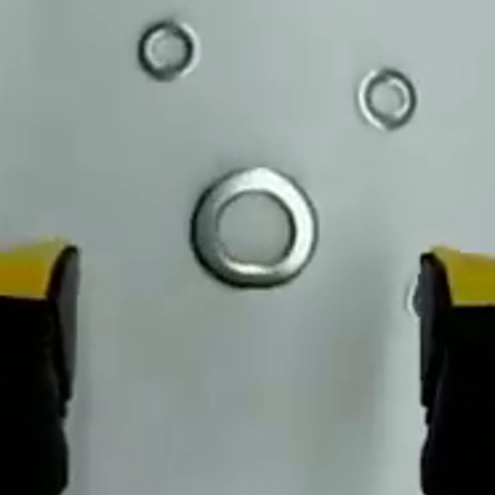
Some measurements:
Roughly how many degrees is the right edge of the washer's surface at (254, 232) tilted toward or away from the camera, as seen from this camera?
4° away
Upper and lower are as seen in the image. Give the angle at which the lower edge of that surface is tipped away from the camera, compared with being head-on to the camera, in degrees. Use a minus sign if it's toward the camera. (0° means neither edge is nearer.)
0
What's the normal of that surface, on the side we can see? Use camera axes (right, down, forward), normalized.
x=0.05, y=0.03, z=-1.00
